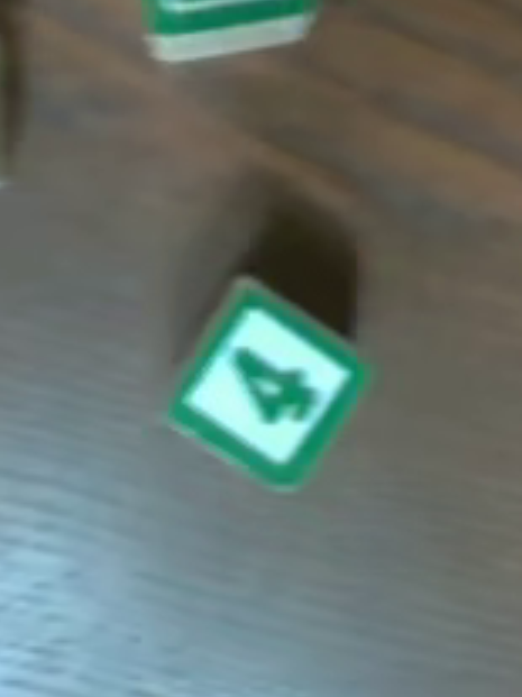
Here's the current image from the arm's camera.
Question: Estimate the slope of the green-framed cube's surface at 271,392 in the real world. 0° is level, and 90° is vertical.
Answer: 1 deg

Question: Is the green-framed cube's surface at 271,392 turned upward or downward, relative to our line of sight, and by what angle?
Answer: 10 deg down

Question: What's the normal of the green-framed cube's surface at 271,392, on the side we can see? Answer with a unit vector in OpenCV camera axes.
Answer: x=0.04, y=0.13, z=-0.99

